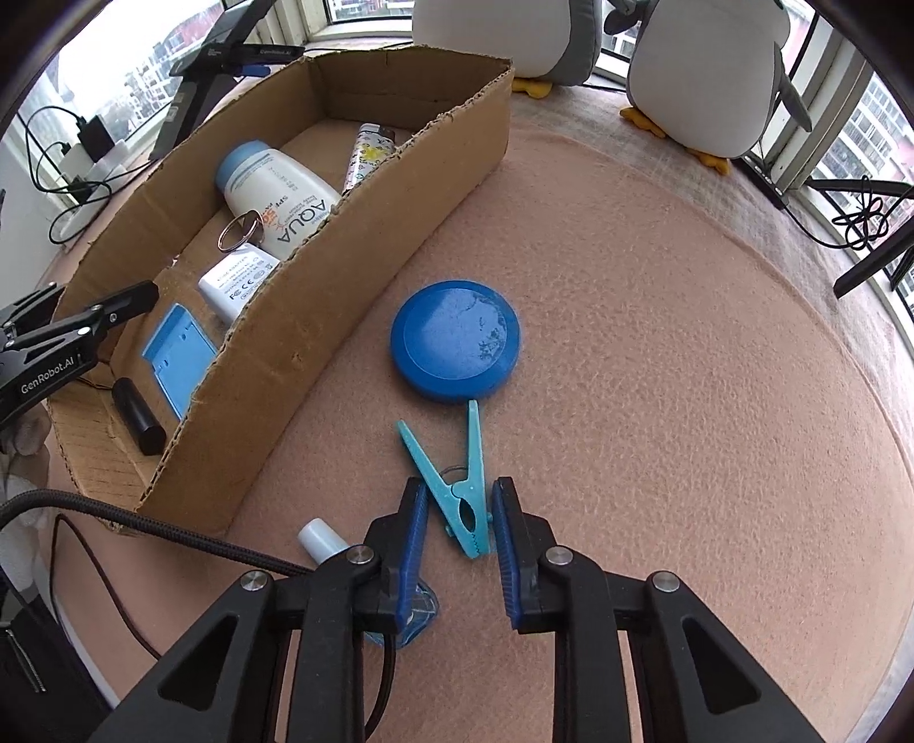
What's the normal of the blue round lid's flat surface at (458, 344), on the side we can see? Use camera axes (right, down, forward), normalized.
(-0.03, -0.33, -0.94)
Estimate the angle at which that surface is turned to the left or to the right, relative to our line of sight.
1 deg to the left
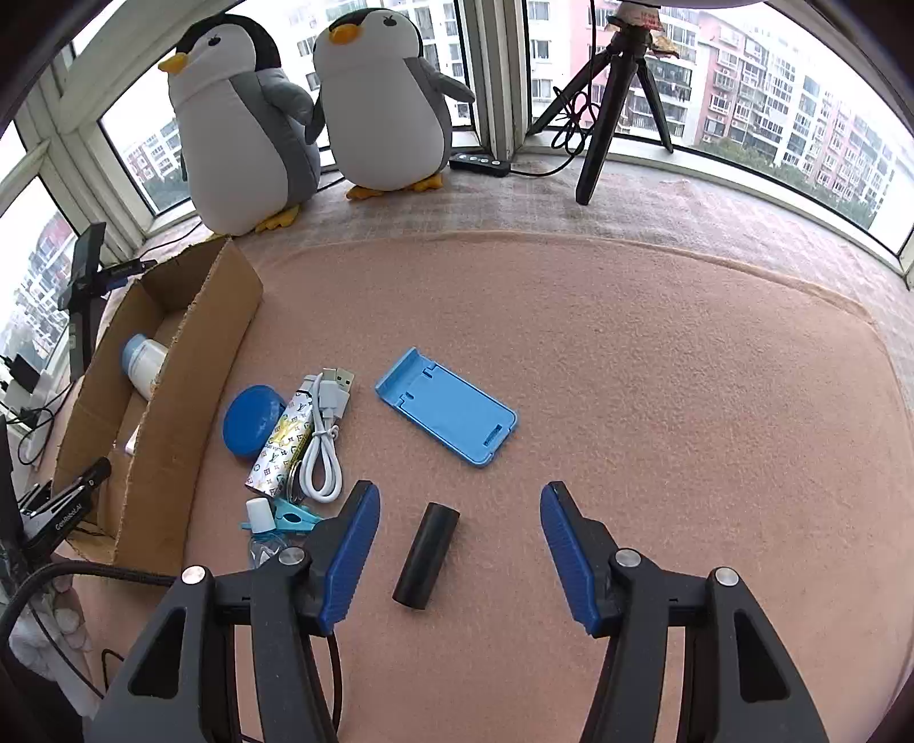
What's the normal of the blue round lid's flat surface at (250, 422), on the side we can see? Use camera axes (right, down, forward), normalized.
(-0.14, -0.52, -0.84)
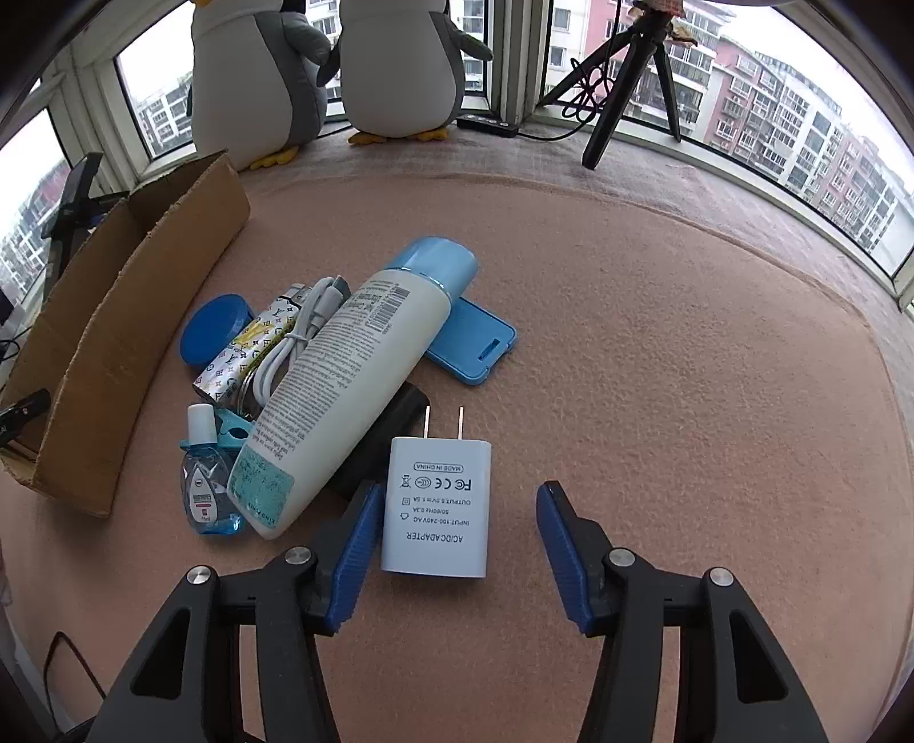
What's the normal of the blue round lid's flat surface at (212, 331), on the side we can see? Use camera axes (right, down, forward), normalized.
(-0.01, -0.51, -0.86)
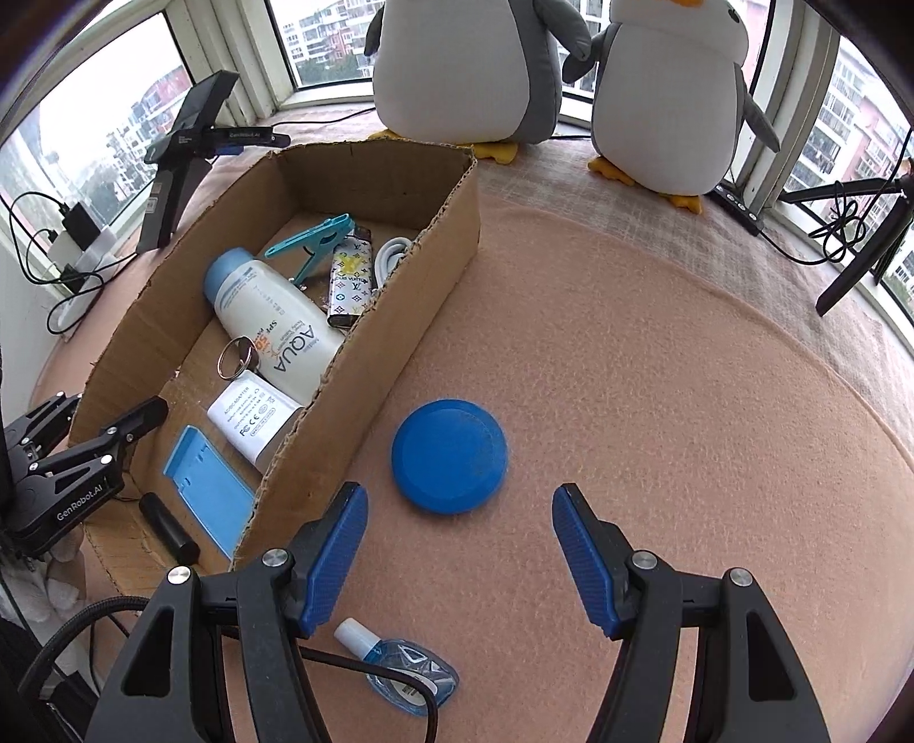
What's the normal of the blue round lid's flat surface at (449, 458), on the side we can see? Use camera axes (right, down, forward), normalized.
(-0.08, -0.44, -0.90)
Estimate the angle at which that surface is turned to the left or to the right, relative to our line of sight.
6 deg to the left
